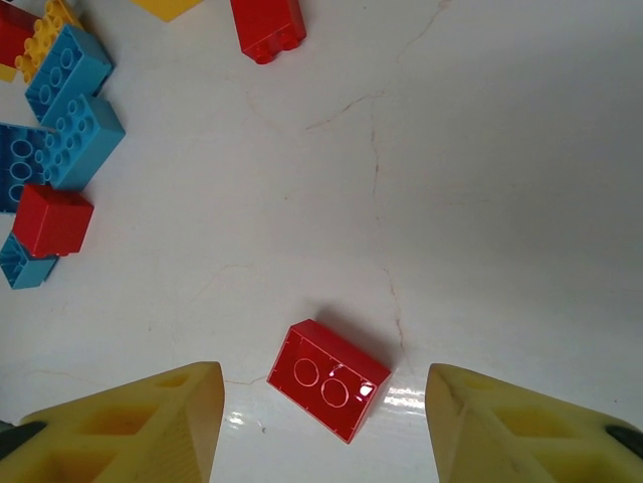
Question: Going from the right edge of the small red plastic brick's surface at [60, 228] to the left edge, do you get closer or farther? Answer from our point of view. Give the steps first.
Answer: Normal (right, down, forward): x=0.76, y=0.51, z=-0.40
Result: Closer.

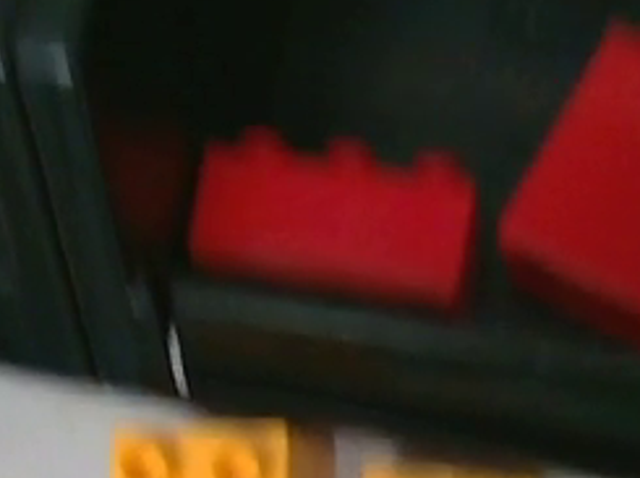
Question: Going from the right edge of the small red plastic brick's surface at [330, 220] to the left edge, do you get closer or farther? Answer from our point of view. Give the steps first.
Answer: Normal (right, down, forward): x=-0.20, y=-0.31, z=-0.93
Result: Farther.

